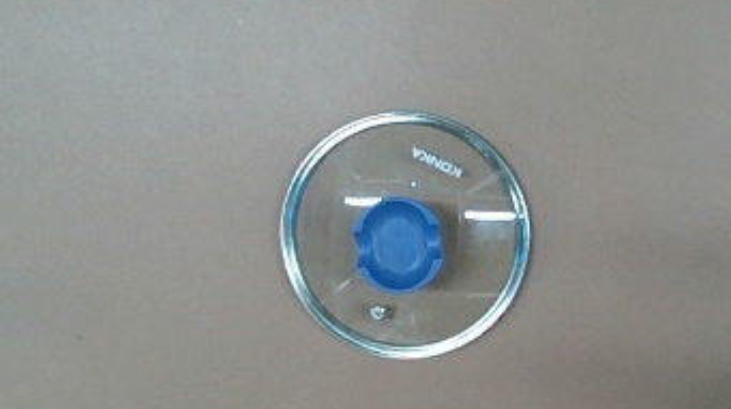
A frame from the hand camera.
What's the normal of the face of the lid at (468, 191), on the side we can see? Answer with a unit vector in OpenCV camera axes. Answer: x=-0.15, y=0.08, z=-0.99
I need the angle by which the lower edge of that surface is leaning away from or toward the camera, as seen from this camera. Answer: 4° away from the camera.
